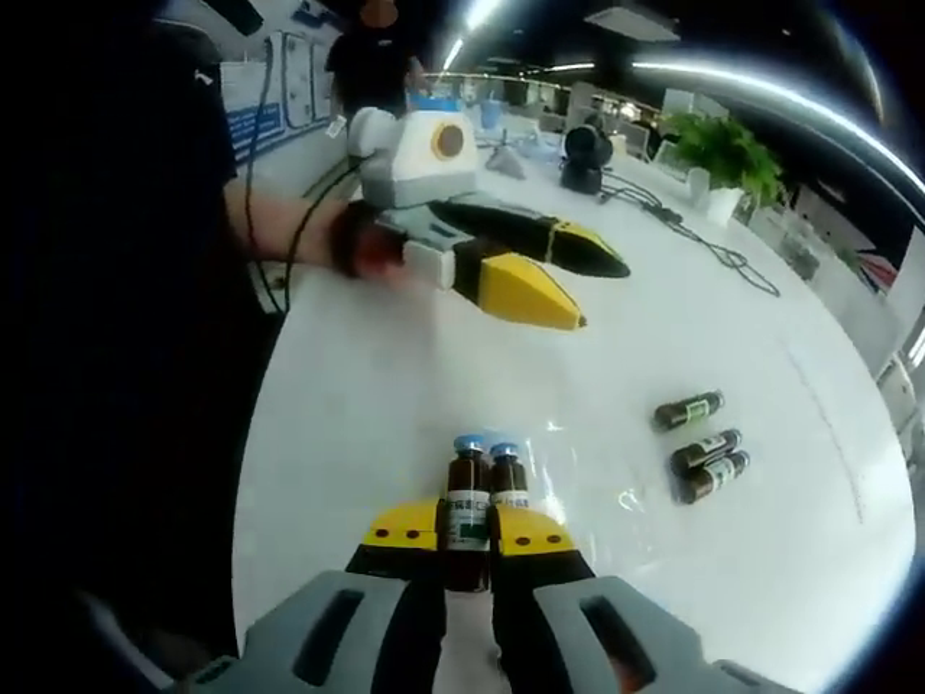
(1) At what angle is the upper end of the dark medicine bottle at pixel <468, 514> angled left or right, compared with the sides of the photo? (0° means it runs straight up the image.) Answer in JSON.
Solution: {"direction": "none", "degrees": 0}
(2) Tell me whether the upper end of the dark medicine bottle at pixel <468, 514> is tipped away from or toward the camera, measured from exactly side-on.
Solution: away
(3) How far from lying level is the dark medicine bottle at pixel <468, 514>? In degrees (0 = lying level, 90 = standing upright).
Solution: 9°
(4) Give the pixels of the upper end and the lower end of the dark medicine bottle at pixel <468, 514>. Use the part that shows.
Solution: <468, 435> and <468, 591>
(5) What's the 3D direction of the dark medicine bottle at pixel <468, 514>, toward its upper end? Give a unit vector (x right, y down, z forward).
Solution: (0.03, -0.62, 0.79)
